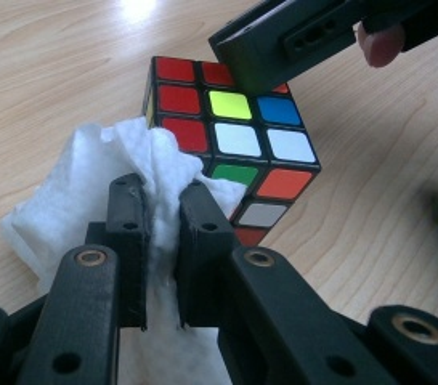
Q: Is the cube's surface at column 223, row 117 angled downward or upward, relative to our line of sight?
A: upward
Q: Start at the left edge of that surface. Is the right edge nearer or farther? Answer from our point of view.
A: farther
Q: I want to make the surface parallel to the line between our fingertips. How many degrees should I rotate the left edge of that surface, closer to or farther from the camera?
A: turn it farther from the camera by 5 degrees
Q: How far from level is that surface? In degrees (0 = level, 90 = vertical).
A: 1 degree
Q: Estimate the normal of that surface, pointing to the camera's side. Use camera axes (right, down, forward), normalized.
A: (0.30, -0.59, -0.75)
